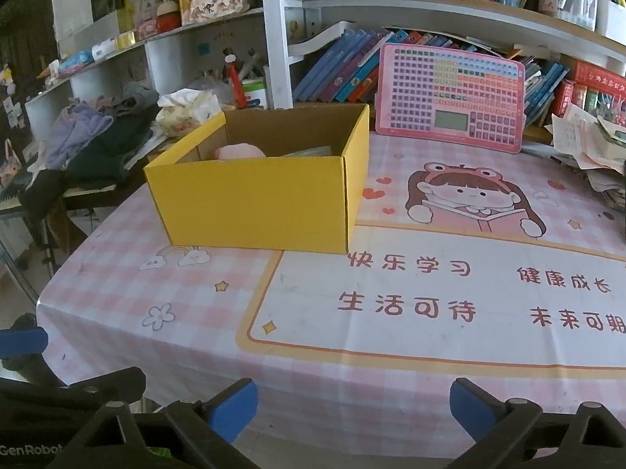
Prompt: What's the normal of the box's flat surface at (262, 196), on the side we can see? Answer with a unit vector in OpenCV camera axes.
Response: x=-0.22, y=0.59, z=-0.77

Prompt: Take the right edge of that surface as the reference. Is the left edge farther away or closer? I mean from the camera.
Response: farther away

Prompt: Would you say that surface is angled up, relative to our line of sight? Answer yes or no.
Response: no

